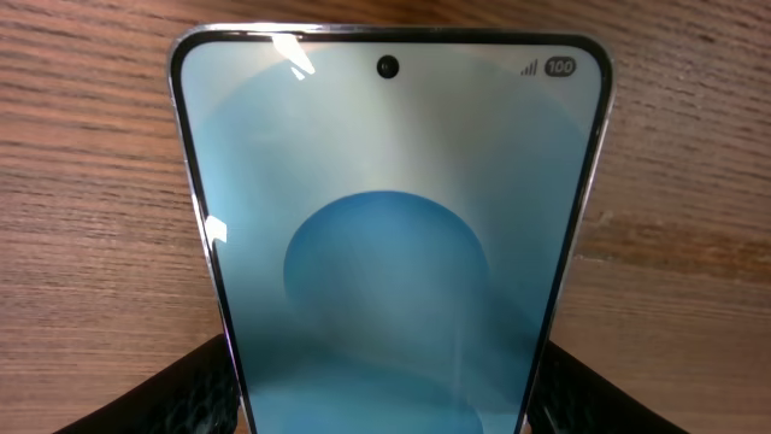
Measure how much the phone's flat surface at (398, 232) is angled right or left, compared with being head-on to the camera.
Right by 2 deg.
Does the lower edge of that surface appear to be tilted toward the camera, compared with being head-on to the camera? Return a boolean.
False
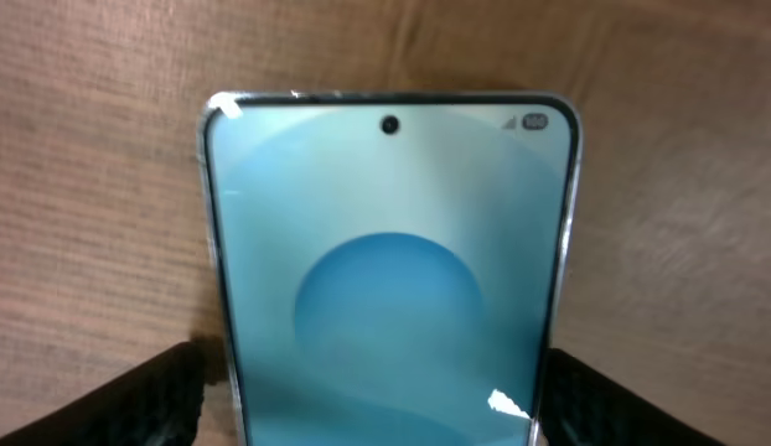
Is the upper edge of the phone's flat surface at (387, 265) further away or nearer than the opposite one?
Nearer.
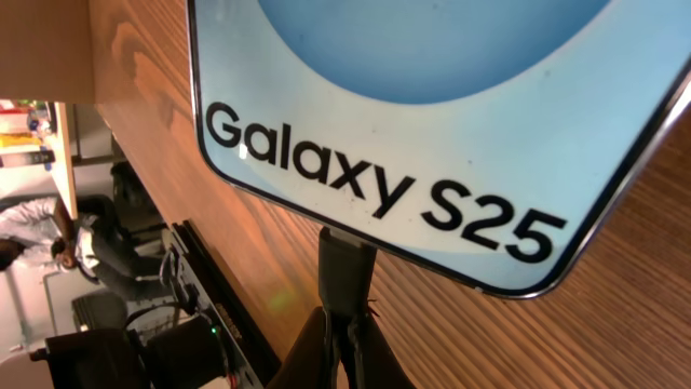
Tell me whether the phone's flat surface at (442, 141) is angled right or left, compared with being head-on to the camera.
Left.
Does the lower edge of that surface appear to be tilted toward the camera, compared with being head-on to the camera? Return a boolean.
False
